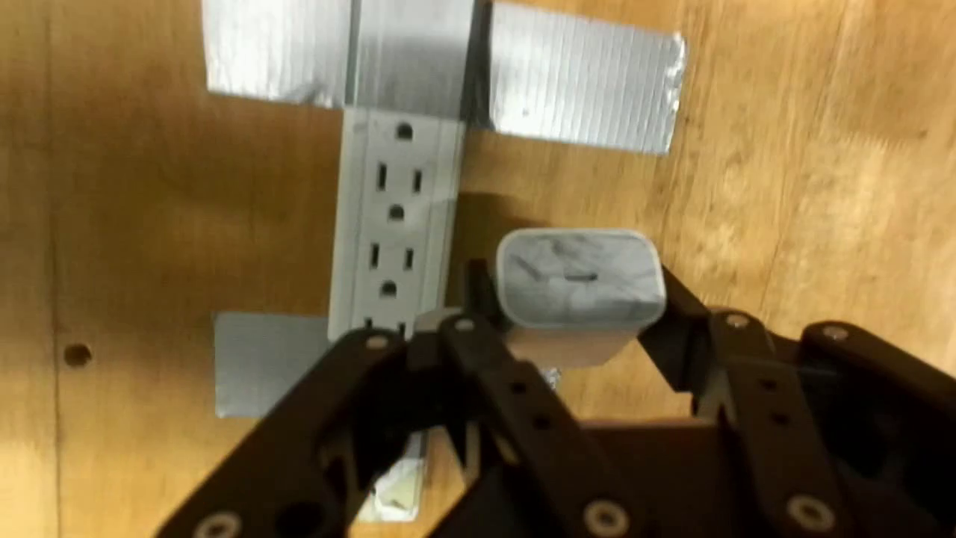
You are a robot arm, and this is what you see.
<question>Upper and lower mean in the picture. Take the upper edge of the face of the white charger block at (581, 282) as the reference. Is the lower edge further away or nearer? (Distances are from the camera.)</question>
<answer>Nearer</answer>
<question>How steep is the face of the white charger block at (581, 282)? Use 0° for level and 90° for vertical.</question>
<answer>31 deg</answer>
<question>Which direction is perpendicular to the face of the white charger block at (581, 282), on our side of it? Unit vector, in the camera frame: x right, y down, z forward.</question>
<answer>[-0.01, -0.28, -0.96]</answer>
